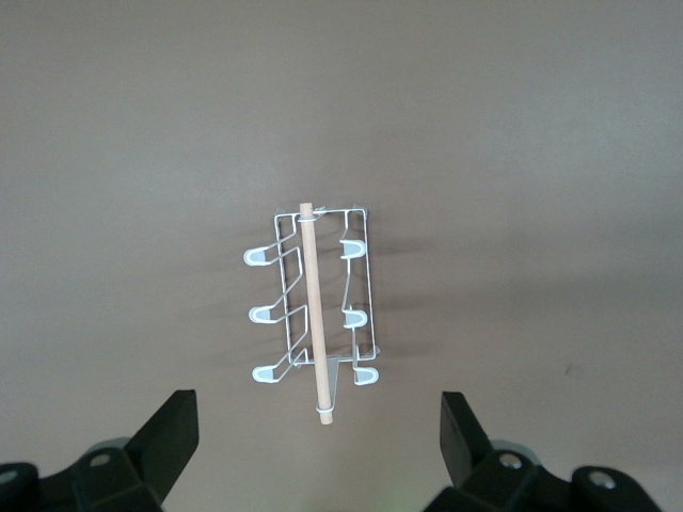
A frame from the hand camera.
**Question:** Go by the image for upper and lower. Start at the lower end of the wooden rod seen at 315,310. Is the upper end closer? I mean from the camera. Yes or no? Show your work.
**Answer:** Ends: upper 305,203; lower 326,424
Axis, lower to upper (right, down, forward): x=-0.08, y=-0.99, z=-0.13
Result: yes

